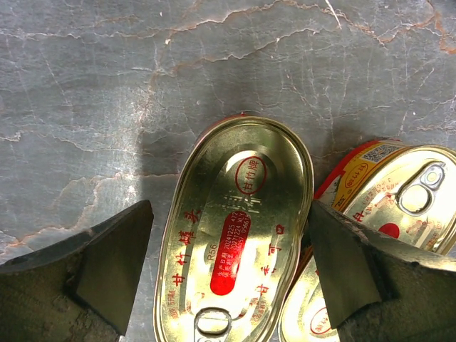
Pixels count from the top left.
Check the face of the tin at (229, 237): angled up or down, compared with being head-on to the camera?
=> Down
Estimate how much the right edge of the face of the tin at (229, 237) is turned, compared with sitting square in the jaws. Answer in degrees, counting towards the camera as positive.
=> -6
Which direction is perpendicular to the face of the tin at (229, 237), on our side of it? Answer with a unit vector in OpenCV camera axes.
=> x=0.09, y=0.25, z=-0.96
